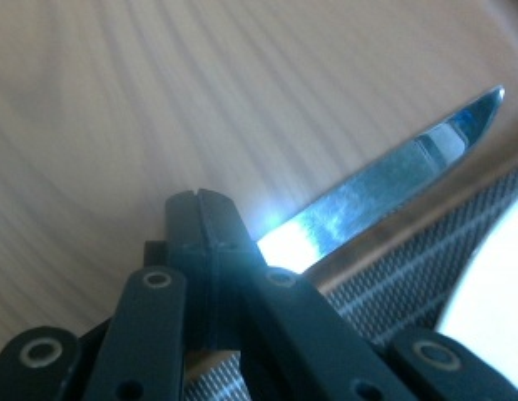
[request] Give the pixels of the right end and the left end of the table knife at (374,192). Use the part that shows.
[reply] (513,96) and (271,264)
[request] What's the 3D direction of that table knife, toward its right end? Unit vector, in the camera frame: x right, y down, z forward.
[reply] x=0.79, y=-0.57, z=0.22
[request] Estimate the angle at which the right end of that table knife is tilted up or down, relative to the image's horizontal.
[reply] 35 deg up
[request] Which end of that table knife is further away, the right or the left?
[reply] Right
